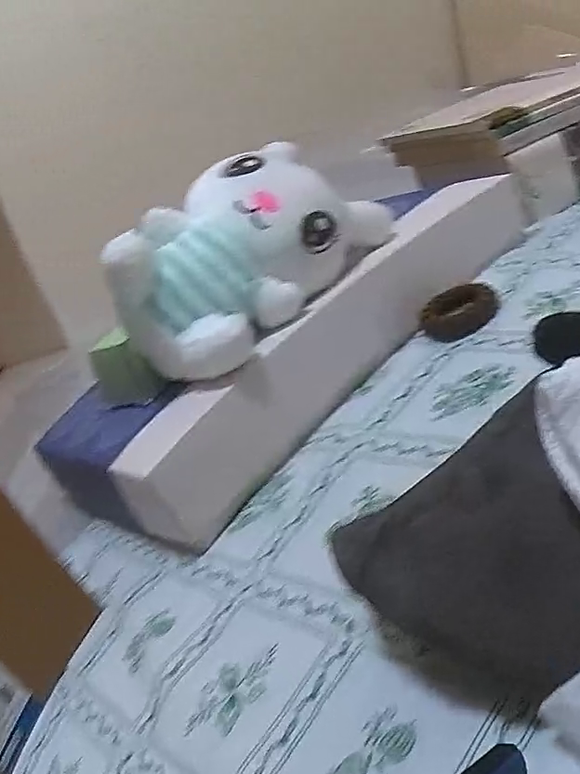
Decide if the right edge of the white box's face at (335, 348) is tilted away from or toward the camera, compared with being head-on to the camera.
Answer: away
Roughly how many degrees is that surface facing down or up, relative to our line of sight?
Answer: up by 8 degrees
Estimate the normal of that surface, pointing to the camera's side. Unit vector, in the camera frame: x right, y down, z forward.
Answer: x=0.50, y=-0.08, z=-0.86
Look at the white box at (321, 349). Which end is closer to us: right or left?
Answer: left
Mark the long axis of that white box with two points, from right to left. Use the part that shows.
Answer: (520, 191) and (149, 536)
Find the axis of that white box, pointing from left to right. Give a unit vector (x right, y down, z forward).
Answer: x=0.66, y=-0.61, z=0.44
